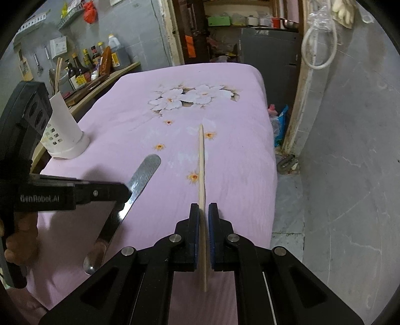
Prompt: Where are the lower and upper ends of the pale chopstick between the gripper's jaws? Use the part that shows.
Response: 203,291 and 201,124

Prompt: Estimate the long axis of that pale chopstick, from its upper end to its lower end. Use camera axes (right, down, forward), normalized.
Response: [0.00, 0.76, -0.65]

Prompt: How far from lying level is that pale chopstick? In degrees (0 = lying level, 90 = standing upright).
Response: 1°

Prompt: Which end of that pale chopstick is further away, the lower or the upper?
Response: Upper

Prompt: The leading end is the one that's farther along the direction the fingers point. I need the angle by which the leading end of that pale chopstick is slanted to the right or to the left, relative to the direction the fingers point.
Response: Left by 1°

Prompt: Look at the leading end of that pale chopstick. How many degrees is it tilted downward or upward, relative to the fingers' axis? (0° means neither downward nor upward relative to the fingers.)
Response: Up by 37°

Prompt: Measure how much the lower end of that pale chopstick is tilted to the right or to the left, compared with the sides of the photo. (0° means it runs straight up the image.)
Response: Right by 1°

